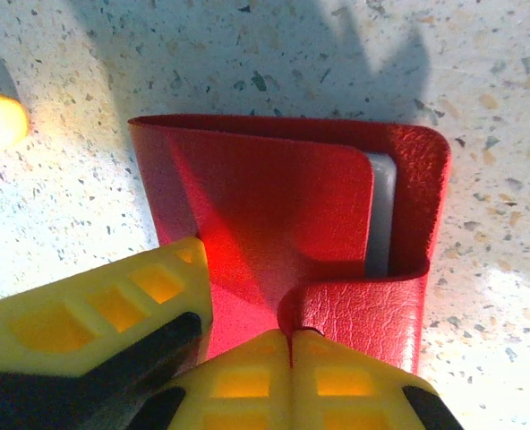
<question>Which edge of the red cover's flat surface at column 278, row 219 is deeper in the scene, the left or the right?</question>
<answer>The left edge.</answer>
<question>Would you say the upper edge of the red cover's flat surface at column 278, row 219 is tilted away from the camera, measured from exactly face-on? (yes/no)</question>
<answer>No.</answer>
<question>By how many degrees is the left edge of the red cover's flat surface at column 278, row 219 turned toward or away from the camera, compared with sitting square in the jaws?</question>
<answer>25° away from the camera.</answer>
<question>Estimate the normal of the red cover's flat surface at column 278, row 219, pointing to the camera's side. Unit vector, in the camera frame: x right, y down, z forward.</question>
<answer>[-0.48, 0.38, -0.79]</answer>
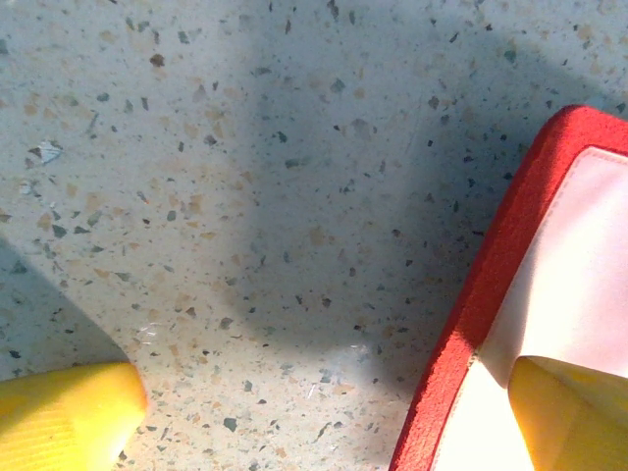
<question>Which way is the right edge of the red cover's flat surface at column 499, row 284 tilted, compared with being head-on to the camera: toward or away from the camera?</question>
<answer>Away from the camera.</answer>
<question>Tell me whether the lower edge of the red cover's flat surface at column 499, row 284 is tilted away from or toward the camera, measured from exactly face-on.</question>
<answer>Away from the camera.</answer>
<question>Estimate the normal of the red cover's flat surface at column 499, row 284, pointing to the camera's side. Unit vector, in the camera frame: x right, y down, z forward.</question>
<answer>[0.16, 0.23, -0.96]</answer>
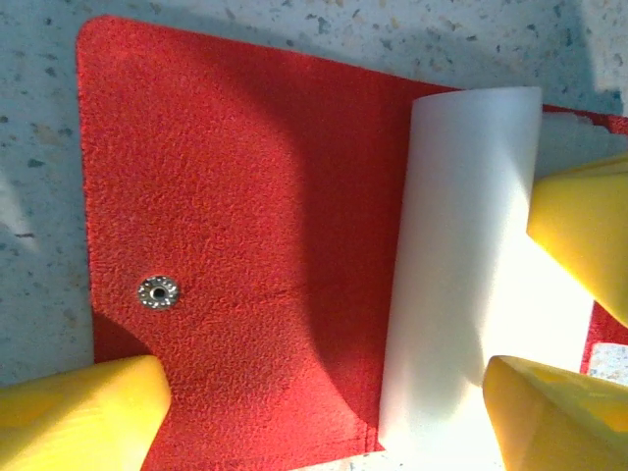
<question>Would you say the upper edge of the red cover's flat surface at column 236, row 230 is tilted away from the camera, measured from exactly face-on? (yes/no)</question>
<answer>No.</answer>
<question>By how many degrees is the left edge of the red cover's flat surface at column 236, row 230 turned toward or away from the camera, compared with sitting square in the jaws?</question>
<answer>20° toward the camera.</answer>
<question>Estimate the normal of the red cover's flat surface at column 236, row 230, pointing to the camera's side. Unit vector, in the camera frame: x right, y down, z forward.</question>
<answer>[0.32, 0.19, -0.93]</answer>
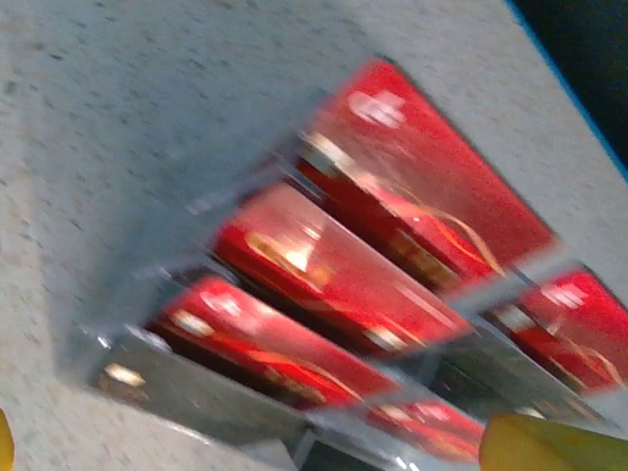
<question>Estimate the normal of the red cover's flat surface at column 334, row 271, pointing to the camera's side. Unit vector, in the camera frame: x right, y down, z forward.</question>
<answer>[0.01, 0.72, -0.69]</answer>
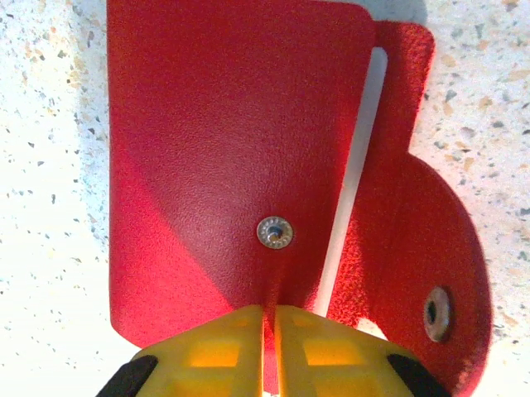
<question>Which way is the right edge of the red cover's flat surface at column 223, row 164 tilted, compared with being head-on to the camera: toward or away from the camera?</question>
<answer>Toward the camera.</answer>
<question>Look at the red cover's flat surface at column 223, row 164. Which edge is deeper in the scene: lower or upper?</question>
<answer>The lower edge.</answer>
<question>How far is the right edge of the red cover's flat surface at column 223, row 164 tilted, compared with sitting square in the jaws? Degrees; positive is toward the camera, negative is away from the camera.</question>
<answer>16</answer>
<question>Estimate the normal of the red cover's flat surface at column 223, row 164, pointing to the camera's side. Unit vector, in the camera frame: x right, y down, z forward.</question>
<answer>[-0.28, 0.27, -0.92]</answer>
